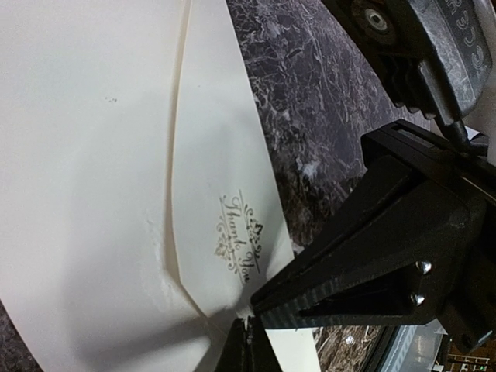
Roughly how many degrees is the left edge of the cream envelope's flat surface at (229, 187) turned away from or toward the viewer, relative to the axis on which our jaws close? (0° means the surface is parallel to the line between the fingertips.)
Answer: toward the viewer by 40 degrees
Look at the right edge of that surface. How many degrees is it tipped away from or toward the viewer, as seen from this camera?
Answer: away from the viewer by 36 degrees
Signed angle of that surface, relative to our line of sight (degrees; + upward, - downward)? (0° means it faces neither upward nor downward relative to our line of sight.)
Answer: 6
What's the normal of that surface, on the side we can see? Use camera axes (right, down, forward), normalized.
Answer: (0.65, -0.09, -0.76)
